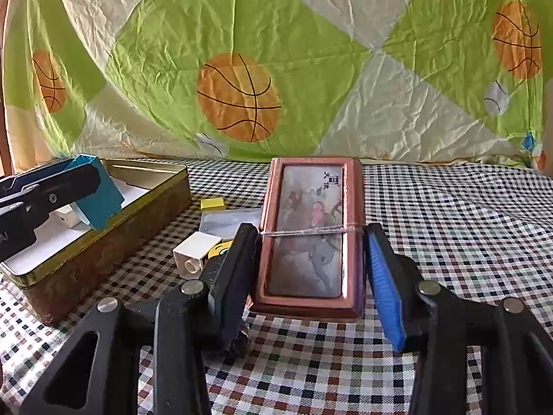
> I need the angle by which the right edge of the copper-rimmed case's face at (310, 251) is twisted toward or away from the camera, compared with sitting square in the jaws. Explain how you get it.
Normal (right, down, forward): [-0.17, -0.50, -0.85]
Line between the fingertips: [0.99, 0.01, -0.10]
Result: Toward by 5 degrees
